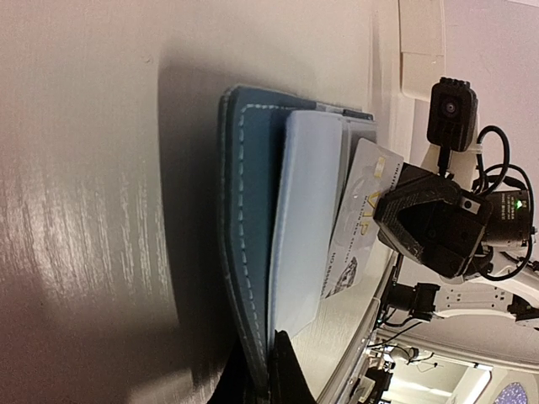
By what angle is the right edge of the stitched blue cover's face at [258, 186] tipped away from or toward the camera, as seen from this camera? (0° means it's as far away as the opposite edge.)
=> Away by 58°
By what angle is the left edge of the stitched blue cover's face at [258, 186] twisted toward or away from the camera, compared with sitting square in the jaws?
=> Toward by 59°
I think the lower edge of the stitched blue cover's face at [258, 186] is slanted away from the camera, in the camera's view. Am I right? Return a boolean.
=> True
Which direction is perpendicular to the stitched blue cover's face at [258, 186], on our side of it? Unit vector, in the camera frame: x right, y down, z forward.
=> (0.87, 0.13, -0.48)
